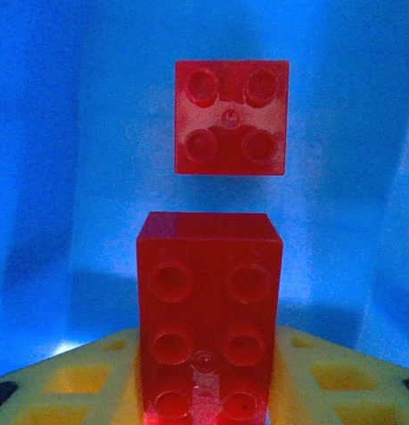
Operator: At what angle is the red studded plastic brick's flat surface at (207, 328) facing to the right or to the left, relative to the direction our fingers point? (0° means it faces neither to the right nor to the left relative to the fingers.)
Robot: 1° to the right.
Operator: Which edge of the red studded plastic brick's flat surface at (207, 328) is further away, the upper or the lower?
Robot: The lower edge.
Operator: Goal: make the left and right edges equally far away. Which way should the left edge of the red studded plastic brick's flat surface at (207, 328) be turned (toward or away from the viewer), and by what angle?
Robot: Turn it 2° away from the viewer.
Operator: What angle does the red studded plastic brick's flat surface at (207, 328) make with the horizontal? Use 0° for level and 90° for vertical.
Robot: 4°.
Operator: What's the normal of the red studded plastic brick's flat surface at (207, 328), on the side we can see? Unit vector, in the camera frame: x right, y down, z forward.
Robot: x=0.02, y=0.19, z=-0.98
